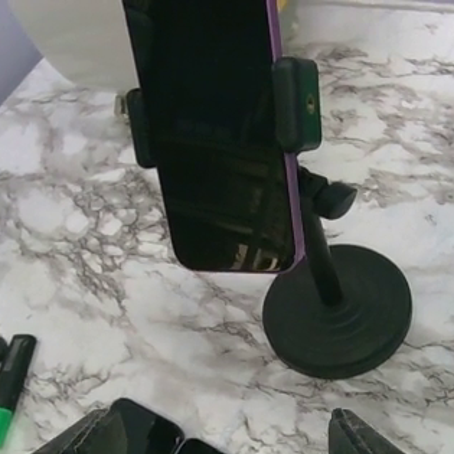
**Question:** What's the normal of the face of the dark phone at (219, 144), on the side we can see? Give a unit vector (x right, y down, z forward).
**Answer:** (-0.51, 0.28, -0.81)

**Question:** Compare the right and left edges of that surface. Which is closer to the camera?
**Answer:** the right edge

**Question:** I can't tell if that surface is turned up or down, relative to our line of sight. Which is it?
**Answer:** down

